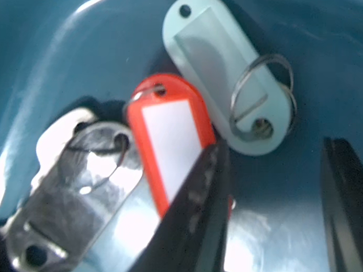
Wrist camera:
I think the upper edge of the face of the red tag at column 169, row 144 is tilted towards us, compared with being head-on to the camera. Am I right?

Yes

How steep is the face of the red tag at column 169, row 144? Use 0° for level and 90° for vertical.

2 degrees

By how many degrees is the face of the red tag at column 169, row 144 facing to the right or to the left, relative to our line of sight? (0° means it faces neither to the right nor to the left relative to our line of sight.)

Left by 12 degrees

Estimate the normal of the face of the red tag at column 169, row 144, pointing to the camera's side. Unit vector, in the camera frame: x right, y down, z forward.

[-0.17, 0.31, -0.94]

